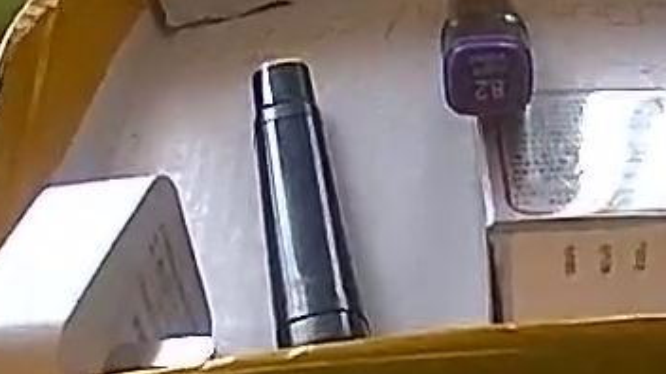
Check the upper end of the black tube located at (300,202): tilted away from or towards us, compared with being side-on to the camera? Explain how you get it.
Ends: upper (279,59); lower (324,345)
Axis, lower to upper (right, down, forward): [-0.11, -0.50, 0.86]
Result: away

